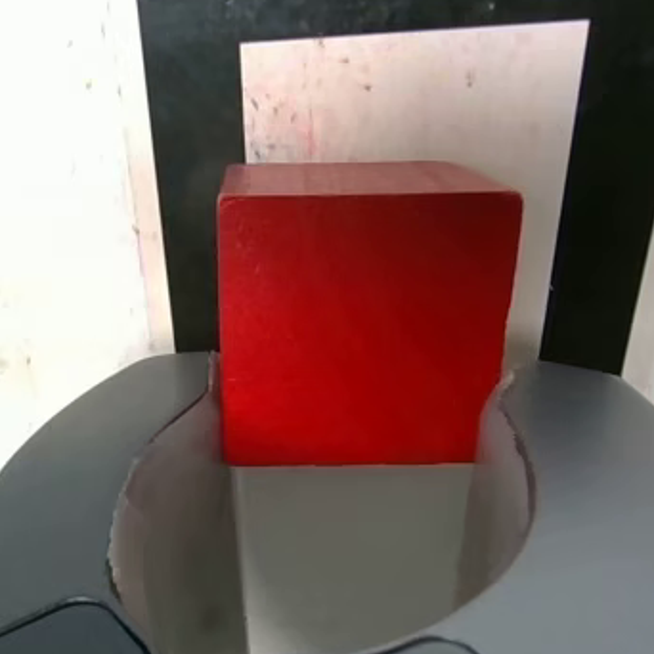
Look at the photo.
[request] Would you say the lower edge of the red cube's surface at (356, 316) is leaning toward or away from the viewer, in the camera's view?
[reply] away from the viewer
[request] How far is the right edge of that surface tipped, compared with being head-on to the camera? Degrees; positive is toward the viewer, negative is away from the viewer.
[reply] -6
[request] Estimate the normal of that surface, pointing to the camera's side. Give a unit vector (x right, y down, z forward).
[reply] x=0.06, y=0.25, z=-0.97
